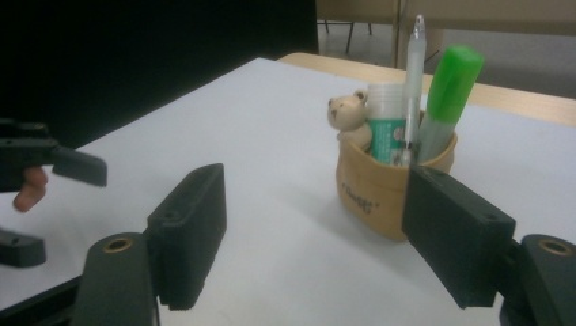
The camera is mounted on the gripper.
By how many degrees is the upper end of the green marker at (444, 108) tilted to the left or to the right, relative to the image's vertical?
19 degrees right
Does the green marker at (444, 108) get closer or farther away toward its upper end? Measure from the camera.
Closer
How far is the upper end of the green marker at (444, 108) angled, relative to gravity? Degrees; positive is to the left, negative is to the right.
-7
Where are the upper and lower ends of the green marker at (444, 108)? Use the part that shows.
(465, 47) and (424, 164)
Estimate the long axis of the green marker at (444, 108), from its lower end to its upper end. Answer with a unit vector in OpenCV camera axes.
[0.01, -0.81, -0.59]
